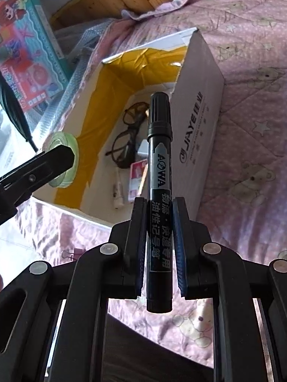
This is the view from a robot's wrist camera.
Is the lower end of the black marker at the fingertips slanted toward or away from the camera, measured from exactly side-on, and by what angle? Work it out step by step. Ends: lower 159,312; upper 160,92
Axis, upper to lower (right, down, forward): (-0.04, 0.93, -0.37)
Result: toward the camera by 24°
